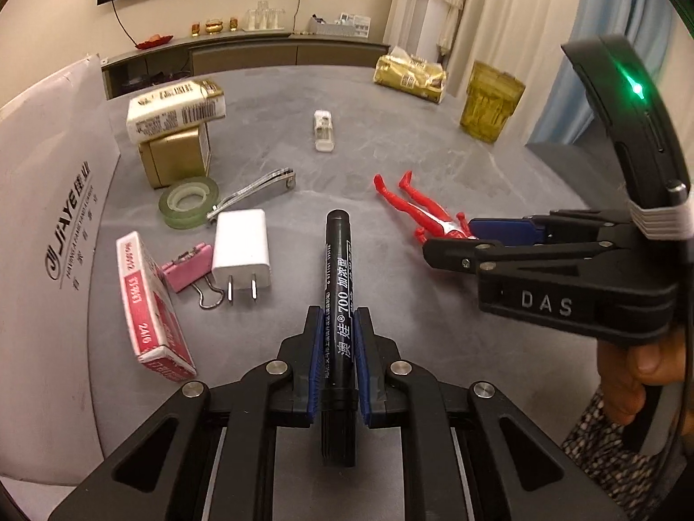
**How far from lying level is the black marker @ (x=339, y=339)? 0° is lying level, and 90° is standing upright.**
0°

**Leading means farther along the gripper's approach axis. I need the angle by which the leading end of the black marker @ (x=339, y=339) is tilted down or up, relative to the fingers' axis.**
up by 34°

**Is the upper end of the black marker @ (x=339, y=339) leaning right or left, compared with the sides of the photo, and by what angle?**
0°

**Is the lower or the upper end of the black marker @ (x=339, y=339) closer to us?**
the lower end

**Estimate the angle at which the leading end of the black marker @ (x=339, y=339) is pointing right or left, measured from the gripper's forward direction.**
0°

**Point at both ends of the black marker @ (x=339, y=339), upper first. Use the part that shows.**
(x=338, y=209) and (x=340, y=466)

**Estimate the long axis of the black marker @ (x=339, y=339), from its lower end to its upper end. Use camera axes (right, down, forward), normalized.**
(-0.02, -0.80, 0.61)

